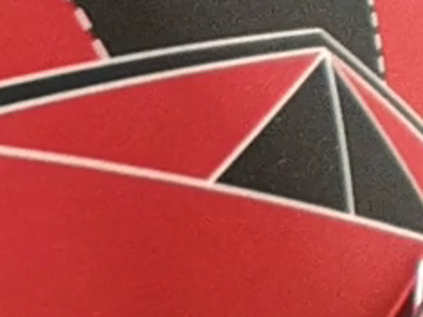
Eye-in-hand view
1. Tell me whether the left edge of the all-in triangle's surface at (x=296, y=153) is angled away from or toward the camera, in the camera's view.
toward
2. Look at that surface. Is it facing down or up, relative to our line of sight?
up
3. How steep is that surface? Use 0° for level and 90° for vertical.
0 degrees
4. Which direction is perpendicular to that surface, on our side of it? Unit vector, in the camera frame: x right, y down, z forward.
x=0.55, y=-0.34, z=-0.76
